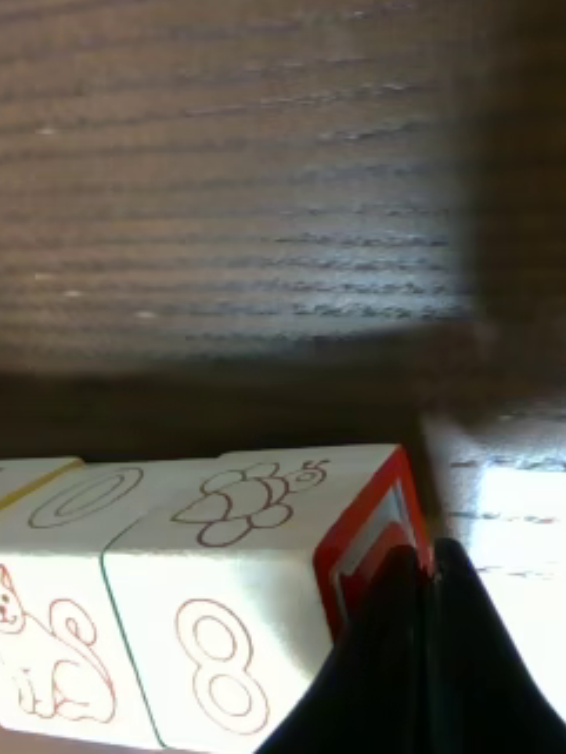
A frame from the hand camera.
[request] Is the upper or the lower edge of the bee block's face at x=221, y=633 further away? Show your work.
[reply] Normal (right, down, forward): x=-0.41, y=0.36, z=-0.84
Result: lower
